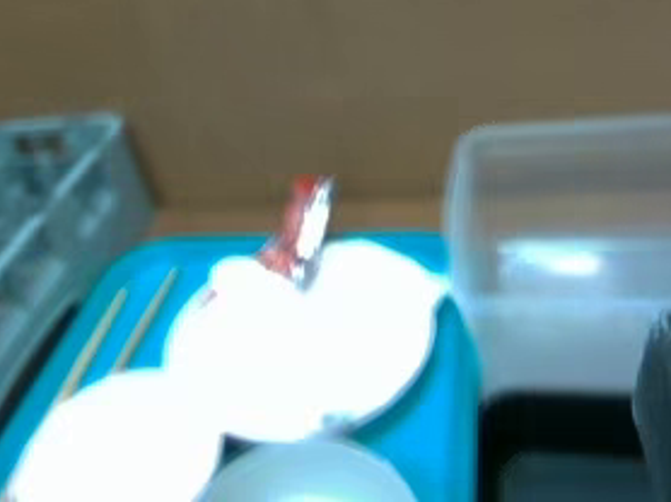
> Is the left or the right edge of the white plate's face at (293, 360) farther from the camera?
Left.
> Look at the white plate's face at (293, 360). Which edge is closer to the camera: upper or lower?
Lower.
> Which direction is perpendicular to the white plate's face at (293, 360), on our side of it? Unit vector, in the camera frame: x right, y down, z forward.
[-0.14, -0.80, -0.58]
